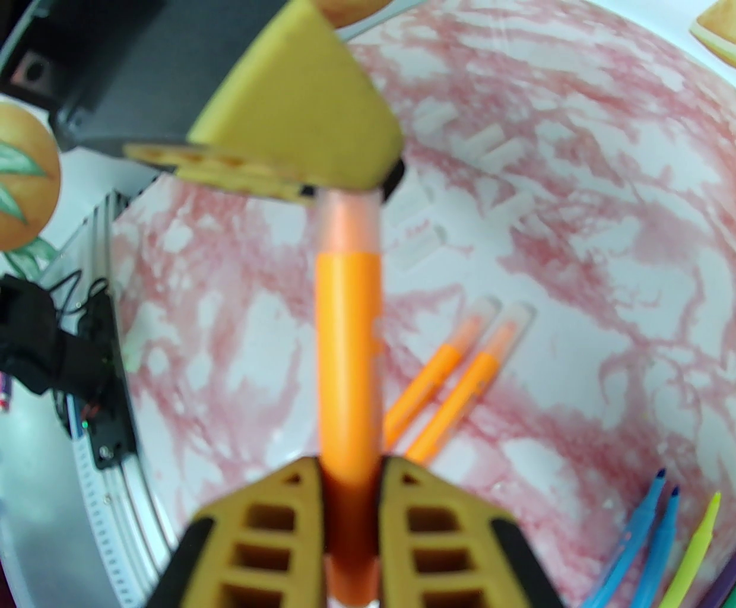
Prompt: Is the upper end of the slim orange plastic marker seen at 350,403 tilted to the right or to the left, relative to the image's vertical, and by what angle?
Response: 0°.

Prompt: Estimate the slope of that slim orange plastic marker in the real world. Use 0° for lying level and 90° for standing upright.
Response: 26°.

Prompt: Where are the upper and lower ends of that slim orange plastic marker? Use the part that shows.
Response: 350,190 and 352,606

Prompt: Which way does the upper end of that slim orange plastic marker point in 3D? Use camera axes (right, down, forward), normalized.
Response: (0.00, -1.00, -0.06)

